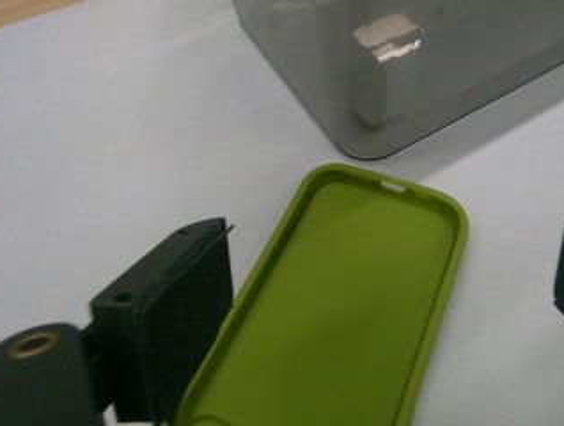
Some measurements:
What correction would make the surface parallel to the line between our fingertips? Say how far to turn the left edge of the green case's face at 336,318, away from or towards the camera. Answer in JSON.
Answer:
{"turn": "towards", "degrees": 4}
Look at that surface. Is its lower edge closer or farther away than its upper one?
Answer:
Closer
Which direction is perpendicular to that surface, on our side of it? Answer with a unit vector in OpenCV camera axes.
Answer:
[-0.22, -0.49, -0.84]
